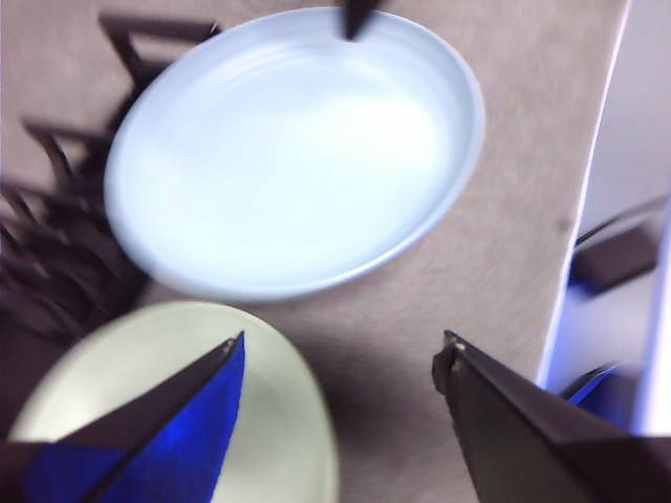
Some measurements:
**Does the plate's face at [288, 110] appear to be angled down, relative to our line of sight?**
no

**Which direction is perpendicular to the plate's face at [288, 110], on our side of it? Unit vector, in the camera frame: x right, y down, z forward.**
[0.01, -0.26, -0.97]

